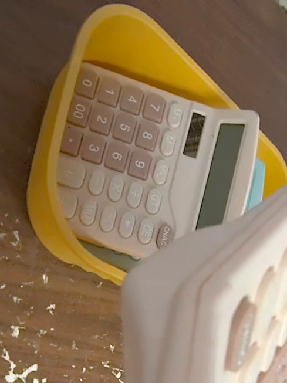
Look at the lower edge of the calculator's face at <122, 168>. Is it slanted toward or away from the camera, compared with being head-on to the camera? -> Toward
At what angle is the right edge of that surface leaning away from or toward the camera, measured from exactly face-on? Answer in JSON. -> {"direction": "away", "degrees": 7}
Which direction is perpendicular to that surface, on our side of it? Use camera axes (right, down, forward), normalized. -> x=0.15, y=-0.37, z=-0.92
